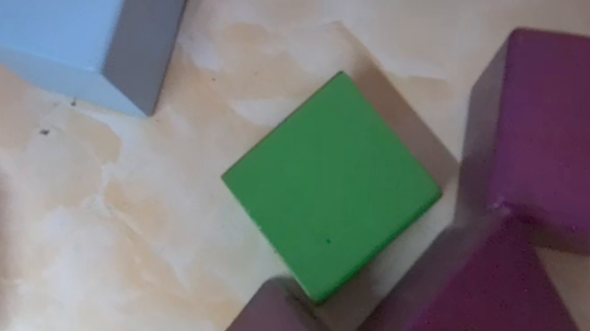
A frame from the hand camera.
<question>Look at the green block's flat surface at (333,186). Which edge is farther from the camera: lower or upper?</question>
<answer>Upper</answer>
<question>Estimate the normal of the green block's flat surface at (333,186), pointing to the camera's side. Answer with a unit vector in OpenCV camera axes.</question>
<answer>[-0.04, -0.19, -0.98]</answer>
